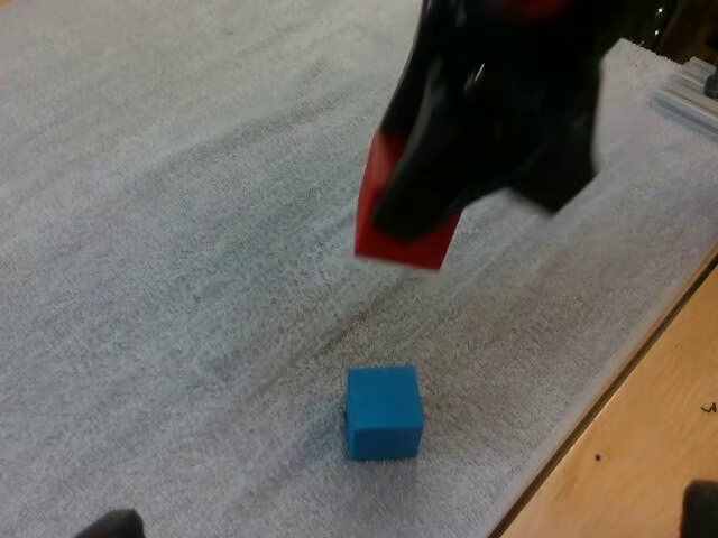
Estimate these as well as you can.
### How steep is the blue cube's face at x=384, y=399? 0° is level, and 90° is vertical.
3°

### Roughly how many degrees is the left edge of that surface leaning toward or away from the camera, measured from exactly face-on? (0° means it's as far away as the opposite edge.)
toward the camera by 3°

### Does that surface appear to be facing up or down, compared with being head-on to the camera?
up

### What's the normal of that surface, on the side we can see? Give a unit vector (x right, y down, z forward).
(0.02, -0.60, -0.80)

